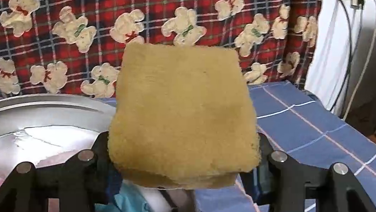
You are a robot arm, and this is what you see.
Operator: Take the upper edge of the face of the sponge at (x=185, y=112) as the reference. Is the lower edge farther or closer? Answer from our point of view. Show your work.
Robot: Normal (right, down, forward): [0.12, -0.51, -0.85]
Result: Closer.
